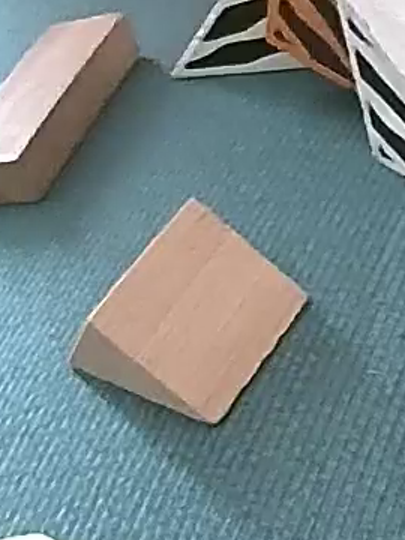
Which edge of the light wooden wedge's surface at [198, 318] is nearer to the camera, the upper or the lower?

The lower edge

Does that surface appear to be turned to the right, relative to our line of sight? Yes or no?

Yes

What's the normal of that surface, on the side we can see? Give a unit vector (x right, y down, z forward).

[0.23, -0.34, -0.91]

